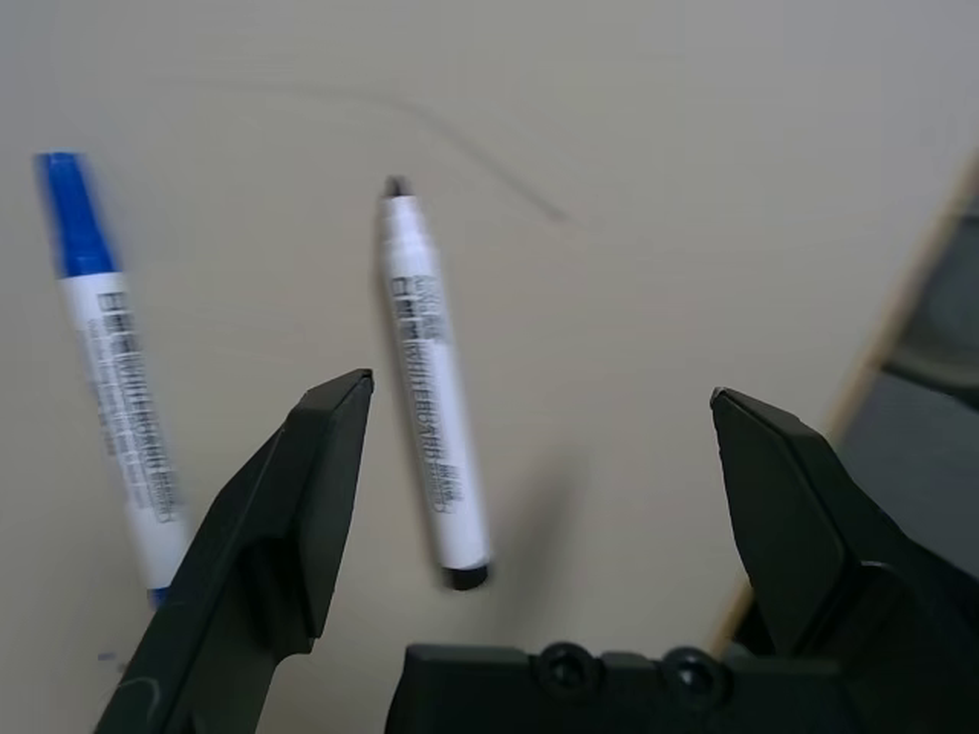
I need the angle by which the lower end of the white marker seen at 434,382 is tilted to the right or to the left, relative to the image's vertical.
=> 10° to the right
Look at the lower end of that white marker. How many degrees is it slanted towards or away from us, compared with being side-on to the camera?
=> 12° away from us
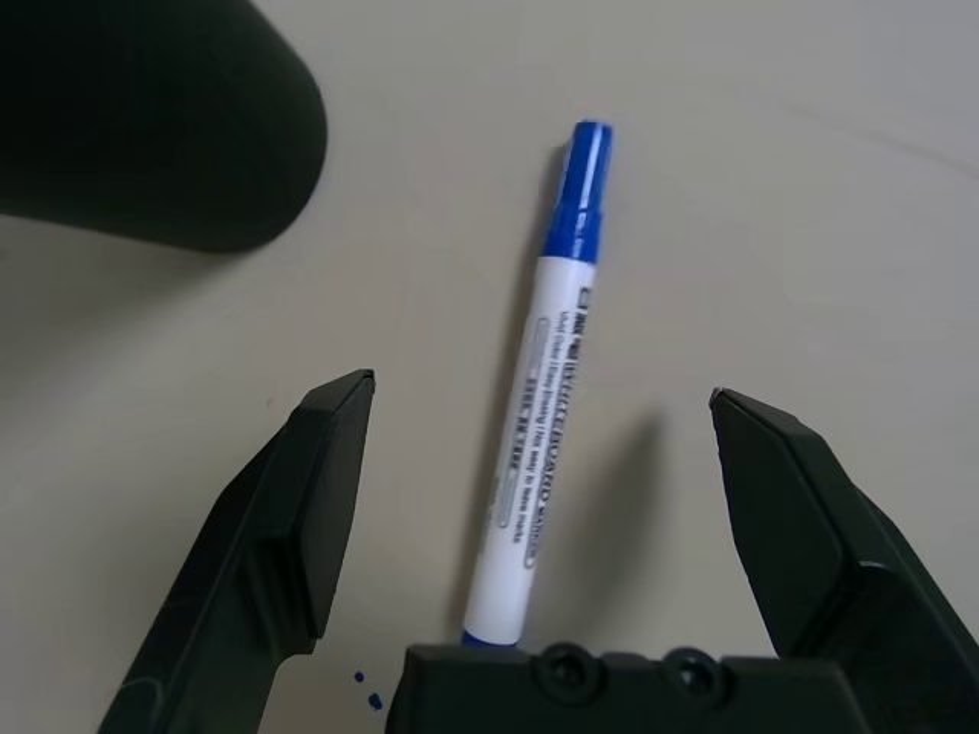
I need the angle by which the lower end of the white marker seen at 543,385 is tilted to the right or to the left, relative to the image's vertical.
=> 11° to the left
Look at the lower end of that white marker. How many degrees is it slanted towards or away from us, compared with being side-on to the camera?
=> 6° away from us
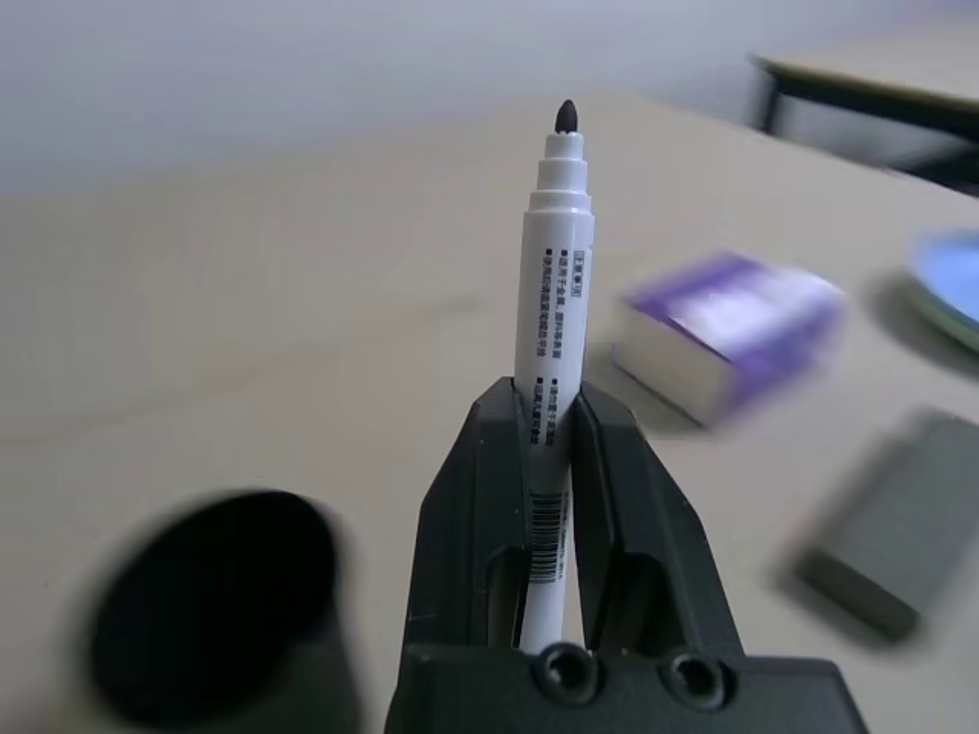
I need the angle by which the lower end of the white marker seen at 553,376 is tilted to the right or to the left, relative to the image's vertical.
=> 1° to the left
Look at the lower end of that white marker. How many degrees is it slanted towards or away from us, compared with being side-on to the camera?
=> 12° away from us
